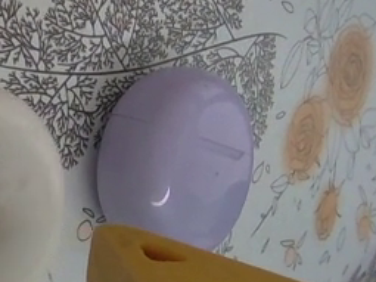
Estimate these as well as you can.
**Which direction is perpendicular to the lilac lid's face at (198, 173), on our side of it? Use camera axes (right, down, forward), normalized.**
[0.77, 0.19, -0.60]

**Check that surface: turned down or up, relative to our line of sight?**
Down

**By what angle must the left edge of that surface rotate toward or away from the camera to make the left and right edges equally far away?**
Turn it away from the camera by 53 degrees

